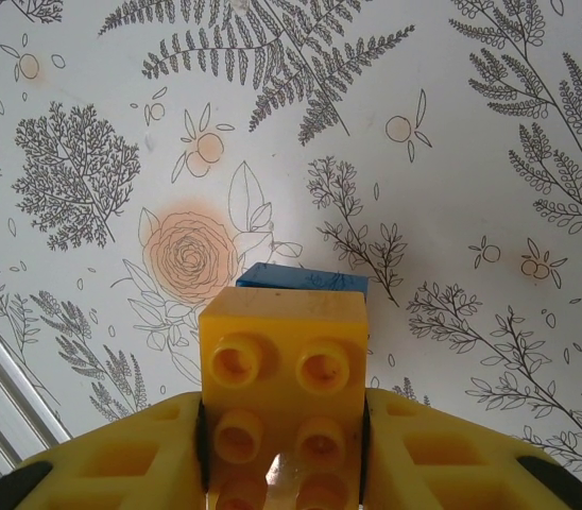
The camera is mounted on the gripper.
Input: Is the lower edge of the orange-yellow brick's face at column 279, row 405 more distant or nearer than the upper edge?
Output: More distant.
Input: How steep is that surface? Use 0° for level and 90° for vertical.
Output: 10 degrees.
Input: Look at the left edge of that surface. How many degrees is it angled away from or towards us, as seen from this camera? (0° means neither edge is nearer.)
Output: Away from us by 7 degrees.
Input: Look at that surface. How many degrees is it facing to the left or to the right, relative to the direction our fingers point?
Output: To the left by 7 degrees.
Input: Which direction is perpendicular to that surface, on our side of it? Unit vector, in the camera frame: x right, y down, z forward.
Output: (-0.08, 0.13, -0.99)
